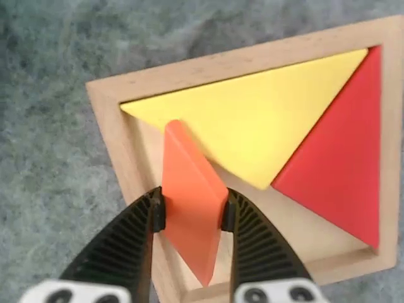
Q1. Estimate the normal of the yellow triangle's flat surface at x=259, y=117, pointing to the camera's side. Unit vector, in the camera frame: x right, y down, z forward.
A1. (0.10, 0.31, -0.94)

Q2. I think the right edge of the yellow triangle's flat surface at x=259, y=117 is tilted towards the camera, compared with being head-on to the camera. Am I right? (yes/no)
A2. no

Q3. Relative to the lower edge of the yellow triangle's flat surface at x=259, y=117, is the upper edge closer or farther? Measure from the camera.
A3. closer

